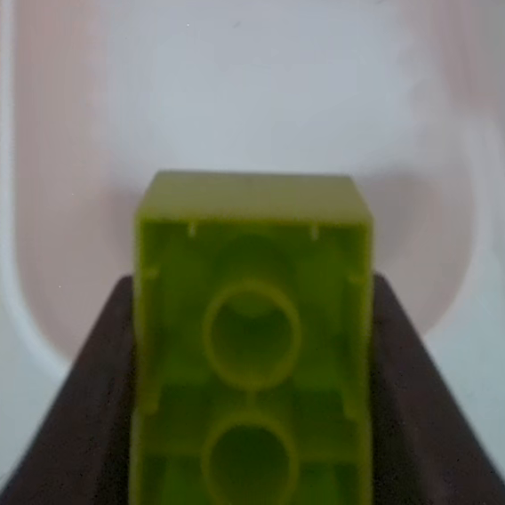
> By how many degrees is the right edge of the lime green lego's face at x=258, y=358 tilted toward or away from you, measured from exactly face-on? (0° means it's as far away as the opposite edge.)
Toward me by 2°.
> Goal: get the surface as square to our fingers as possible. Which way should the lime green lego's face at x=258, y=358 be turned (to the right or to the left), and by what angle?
Turn it to the right by 5°.
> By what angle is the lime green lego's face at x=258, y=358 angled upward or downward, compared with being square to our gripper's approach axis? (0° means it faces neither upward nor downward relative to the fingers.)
Upward by 33°.
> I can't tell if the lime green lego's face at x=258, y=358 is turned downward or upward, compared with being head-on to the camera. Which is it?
Downward.
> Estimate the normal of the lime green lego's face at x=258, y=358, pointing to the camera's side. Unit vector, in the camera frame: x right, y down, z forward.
(-0.04, 0.31, -0.95)
